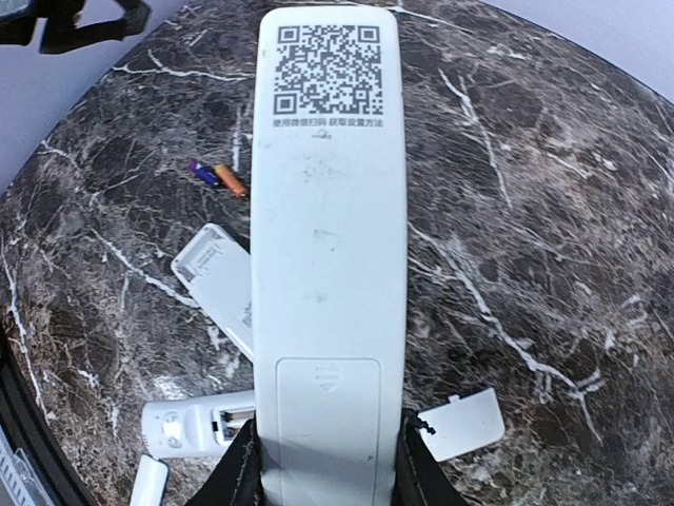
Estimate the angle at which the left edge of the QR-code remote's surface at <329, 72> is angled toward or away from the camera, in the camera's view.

3 deg away from the camera

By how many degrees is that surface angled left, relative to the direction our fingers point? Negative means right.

3

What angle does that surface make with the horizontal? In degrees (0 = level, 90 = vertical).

23 deg

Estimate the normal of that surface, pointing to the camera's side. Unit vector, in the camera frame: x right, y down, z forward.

x=-0.02, y=0.00, z=-1.00

